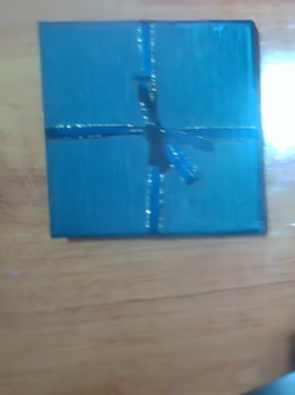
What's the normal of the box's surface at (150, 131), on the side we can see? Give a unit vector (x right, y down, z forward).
(-0.29, 0.03, -0.96)
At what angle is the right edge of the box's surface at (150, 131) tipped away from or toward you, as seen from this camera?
17° toward me
